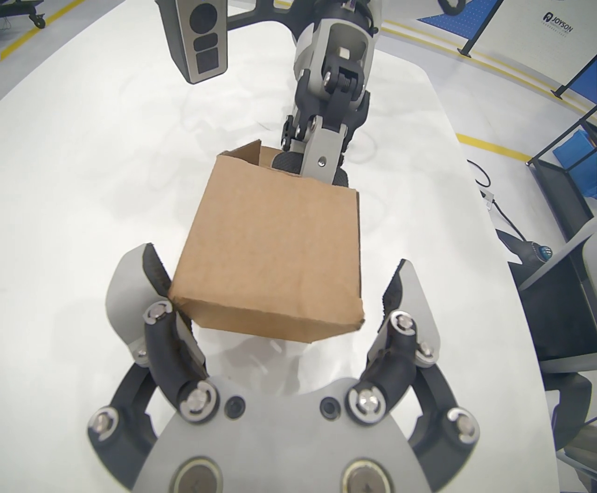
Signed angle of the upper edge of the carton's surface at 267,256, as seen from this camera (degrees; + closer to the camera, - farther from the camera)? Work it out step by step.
Normal (right, down, forward): (0.26, -0.46, -0.85)
Result: -25
